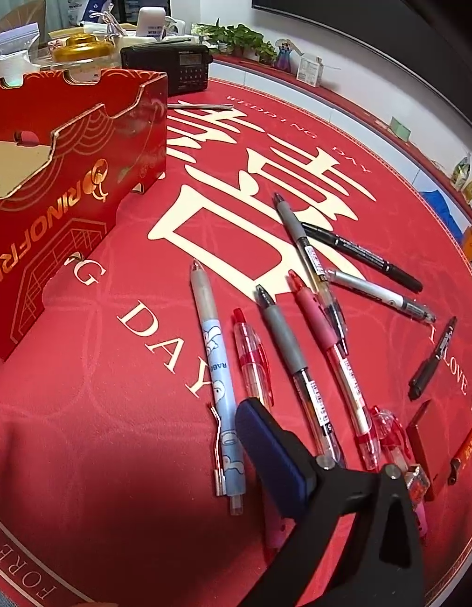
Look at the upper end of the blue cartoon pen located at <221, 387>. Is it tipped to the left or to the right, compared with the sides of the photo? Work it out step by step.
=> Ends: upper <194, 261>; lower <234, 515>
Result: left
